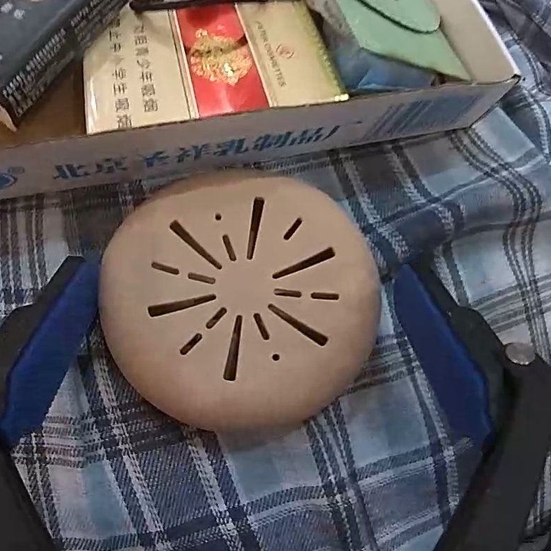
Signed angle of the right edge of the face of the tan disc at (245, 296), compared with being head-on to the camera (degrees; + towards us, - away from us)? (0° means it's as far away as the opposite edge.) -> -7
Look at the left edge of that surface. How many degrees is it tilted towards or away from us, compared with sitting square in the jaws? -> towards us by 5 deg
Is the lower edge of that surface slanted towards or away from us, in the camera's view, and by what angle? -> towards us by 15 deg
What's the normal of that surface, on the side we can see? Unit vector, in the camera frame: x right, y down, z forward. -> [0.17, -0.31, -0.94]
